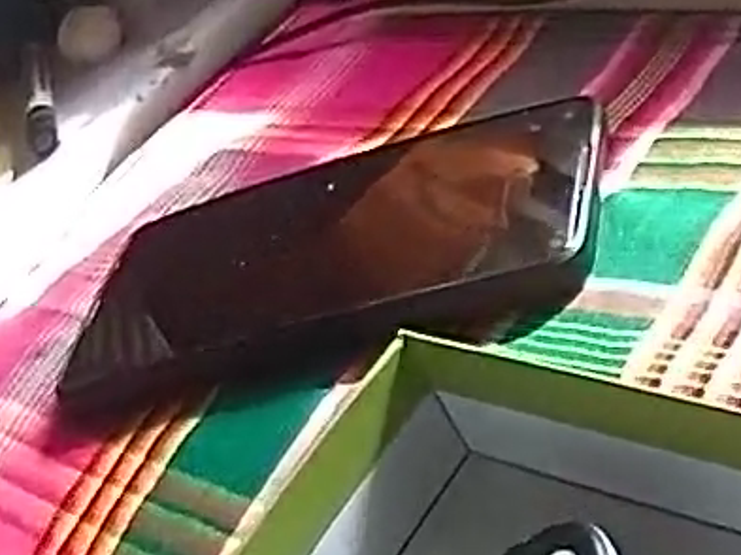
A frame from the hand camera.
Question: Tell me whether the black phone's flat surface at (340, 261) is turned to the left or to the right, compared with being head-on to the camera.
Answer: to the left

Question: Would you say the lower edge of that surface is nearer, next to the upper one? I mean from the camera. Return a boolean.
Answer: true

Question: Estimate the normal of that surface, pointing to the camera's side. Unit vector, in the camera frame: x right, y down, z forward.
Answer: x=-0.43, y=-0.72, z=-0.54

